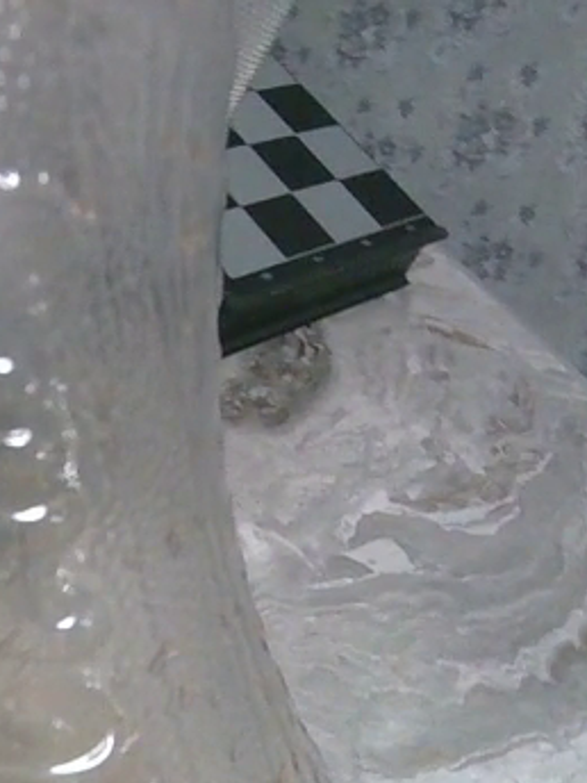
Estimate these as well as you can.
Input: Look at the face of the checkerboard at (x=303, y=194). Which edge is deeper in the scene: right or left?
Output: The right edge.
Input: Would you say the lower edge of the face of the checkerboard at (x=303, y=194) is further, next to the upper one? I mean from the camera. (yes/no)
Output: No.
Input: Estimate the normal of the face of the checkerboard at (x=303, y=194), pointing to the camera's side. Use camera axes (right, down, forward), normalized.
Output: [0.44, -0.60, -0.66]
